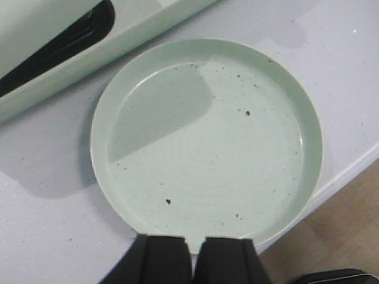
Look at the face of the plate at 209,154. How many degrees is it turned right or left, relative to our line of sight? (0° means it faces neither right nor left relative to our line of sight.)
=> Right by 6 degrees
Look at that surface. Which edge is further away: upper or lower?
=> The upper edge
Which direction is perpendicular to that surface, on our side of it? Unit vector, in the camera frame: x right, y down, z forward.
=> x=0.05, y=-0.37, z=-0.93
